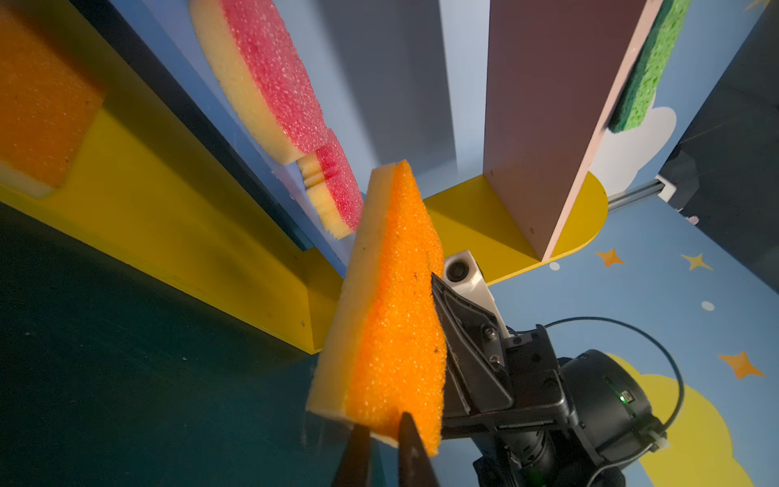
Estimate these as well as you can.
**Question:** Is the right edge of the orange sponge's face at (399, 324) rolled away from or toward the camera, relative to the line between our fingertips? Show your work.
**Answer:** Normal (right, down, forward): [0.87, -0.21, -0.44]
Line between the fingertips: [1.00, 0.00, 0.03]
Result: away from the camera

